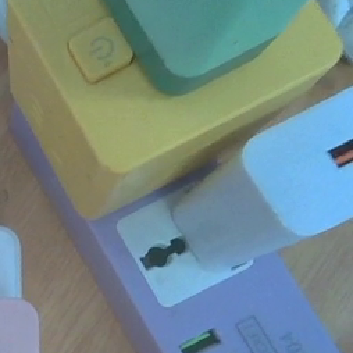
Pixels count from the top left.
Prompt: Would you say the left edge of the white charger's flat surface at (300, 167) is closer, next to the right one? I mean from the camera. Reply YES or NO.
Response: YES

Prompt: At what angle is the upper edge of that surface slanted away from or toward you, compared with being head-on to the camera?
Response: Away by 20 deg

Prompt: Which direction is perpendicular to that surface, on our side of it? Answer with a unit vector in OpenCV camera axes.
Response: [0.32, -0.30, -0.90]

